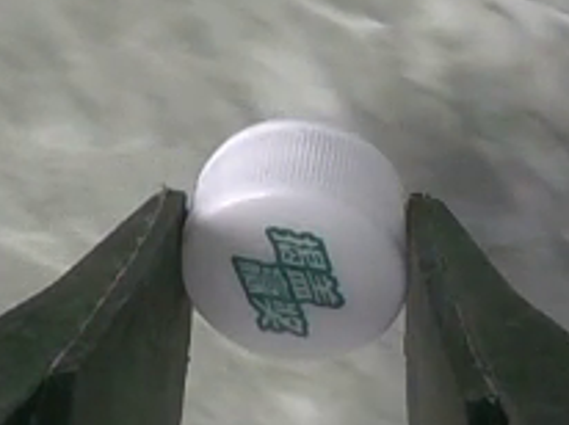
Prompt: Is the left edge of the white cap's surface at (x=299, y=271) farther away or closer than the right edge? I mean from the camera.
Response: Farther away

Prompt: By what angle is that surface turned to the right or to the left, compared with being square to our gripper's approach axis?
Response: 7 deg left

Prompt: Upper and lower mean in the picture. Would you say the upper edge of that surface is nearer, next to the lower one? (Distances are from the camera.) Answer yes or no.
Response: Yes

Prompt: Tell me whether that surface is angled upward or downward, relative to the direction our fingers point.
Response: Up

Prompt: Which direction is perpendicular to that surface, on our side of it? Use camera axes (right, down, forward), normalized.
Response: x=-0.16, y=0.62, z=-0.77

